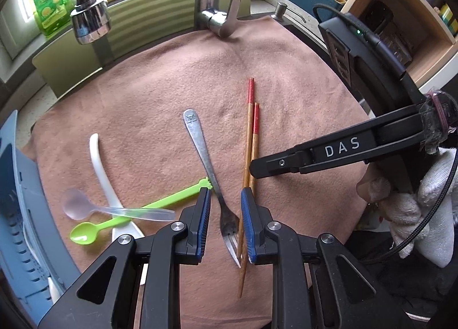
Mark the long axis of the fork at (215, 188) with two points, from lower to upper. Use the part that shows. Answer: (243, 266) and (189, 108)
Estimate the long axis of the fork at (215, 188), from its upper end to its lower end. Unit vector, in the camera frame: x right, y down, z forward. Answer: [0.33, 0.92, -0.18]
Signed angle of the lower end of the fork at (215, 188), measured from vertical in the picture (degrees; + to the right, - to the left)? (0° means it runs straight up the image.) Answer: 19
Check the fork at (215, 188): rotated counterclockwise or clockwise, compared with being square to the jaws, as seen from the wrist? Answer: counterclockwise
